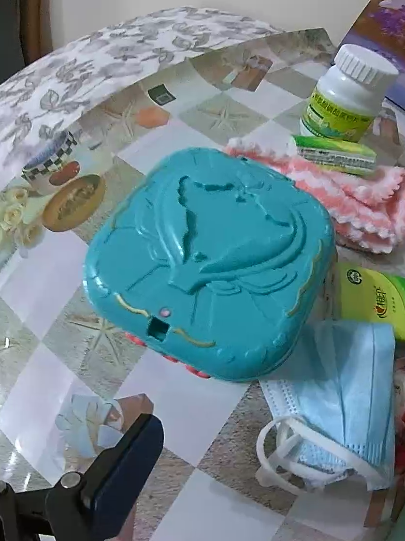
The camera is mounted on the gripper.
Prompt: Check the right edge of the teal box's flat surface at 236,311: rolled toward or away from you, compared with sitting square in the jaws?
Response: Away from me.

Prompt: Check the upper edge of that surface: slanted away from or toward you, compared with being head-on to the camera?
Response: Away from me.

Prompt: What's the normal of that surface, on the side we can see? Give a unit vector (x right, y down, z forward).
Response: x=0.01, y=-0.36, z=-0.93

